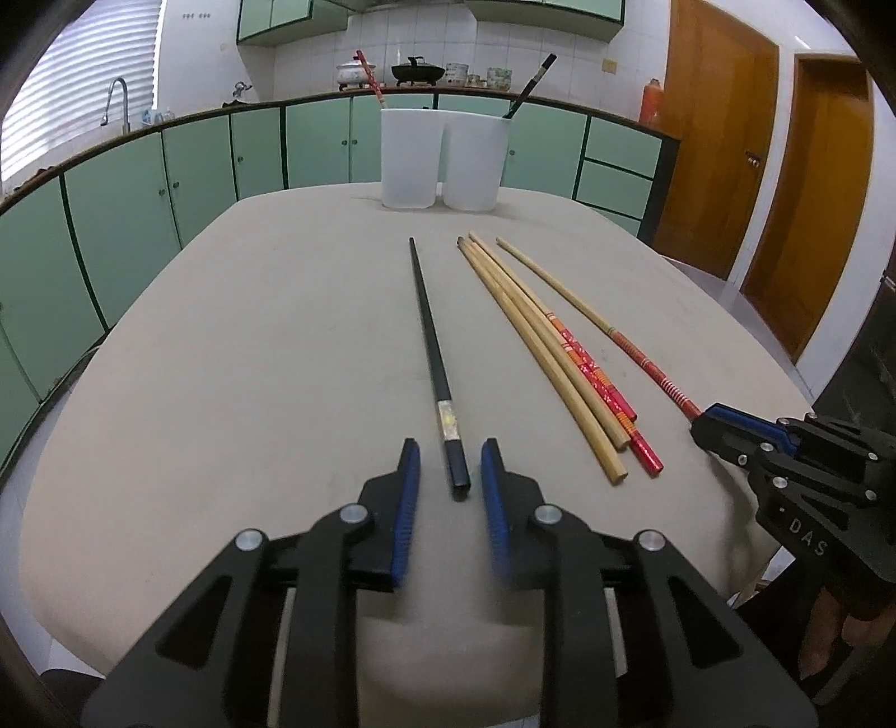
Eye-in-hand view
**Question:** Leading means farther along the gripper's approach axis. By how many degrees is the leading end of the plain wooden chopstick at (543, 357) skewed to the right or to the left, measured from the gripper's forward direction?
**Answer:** Left by 16 degrees

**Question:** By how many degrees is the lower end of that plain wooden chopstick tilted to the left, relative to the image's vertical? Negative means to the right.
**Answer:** -34

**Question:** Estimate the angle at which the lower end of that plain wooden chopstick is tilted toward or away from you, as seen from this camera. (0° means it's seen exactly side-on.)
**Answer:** Toward by 48 degrees

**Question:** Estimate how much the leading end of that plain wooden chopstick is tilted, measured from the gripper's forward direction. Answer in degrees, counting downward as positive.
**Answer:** -27

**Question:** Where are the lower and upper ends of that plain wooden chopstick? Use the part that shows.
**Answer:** (622, 480) and (456, 239)

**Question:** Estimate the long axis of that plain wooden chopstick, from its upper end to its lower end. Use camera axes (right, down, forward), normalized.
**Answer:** (0.26, 0.65, -0.72)

